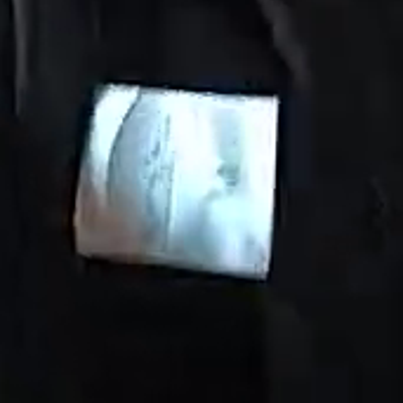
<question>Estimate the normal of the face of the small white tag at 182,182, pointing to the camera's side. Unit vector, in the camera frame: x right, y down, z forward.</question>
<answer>x=0.29, y=-0.37, z=-0.89</answer>
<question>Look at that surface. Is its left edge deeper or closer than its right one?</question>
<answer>closer</answer>
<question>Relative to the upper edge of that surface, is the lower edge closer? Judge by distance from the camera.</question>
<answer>yes</answer>
